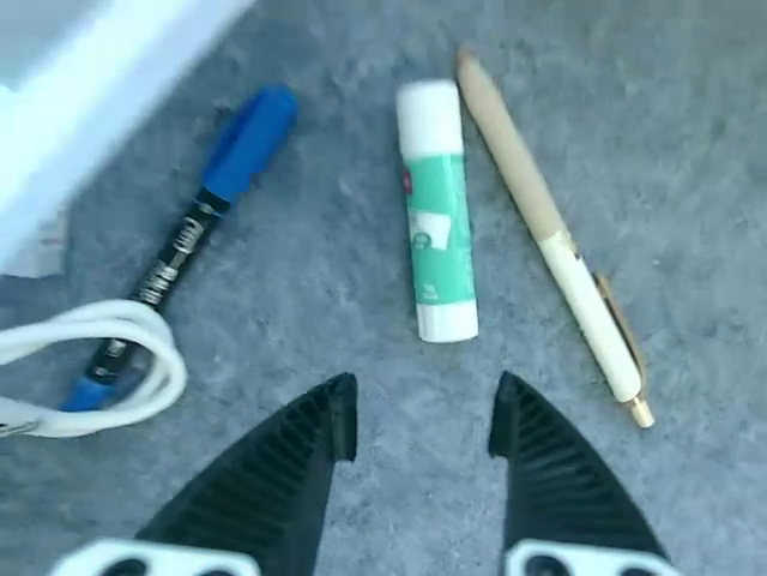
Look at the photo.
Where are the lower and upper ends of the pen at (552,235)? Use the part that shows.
(653,424) and (456,52)

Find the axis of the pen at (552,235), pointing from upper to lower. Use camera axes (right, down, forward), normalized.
(0.49, 0.87, 0.08)

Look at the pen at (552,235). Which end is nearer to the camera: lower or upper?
Upper.

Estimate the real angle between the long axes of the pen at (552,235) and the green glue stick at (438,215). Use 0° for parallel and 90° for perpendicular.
24 degrees.

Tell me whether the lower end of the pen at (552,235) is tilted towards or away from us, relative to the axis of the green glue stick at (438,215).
Away.

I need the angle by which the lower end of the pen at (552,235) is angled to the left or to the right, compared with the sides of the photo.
Right by 28 degrees.

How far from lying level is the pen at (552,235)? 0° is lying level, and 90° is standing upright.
1 degree.

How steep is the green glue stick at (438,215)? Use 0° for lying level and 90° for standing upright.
2 degrees.

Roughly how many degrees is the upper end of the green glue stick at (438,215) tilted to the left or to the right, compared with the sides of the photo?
Left by 5 degrees.

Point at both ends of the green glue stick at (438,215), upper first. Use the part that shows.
(427,80) and (448,342)

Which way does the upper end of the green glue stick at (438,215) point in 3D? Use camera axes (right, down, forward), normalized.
(-0.09, -0.99, -0.07)

